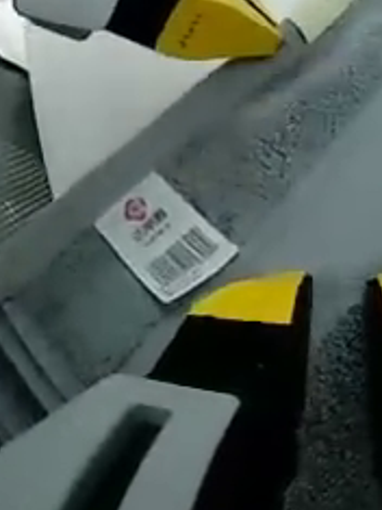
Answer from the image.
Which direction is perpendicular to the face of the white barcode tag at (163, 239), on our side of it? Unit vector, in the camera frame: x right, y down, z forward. (-0.37, -0.42, -0.83)
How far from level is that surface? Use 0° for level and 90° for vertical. 1°.
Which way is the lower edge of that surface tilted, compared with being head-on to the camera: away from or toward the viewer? Toward.
